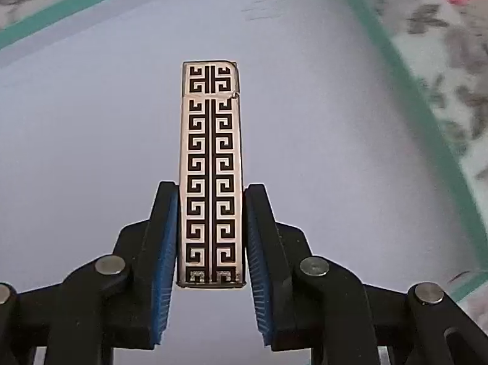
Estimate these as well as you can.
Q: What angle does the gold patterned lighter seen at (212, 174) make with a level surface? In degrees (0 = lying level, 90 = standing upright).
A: 11°
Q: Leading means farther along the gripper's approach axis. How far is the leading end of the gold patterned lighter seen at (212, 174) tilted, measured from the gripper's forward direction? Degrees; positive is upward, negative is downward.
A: 40
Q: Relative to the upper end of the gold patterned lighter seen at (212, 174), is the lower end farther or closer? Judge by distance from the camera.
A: closer
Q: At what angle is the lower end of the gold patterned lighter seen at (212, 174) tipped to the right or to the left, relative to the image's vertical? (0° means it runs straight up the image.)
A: to the left by 2°
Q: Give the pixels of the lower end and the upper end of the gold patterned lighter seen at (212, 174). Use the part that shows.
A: (208, 287) and (215, 60)
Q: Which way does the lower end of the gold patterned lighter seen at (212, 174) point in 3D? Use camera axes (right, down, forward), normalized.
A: x=0.01, y=0.93, z=-0.37
